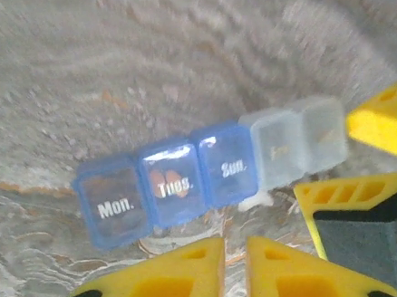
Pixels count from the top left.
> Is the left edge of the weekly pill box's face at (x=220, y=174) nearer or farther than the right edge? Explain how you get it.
Normal (right, down, forward): (0.20, 0.13, -0.97)
Result: Nearer.
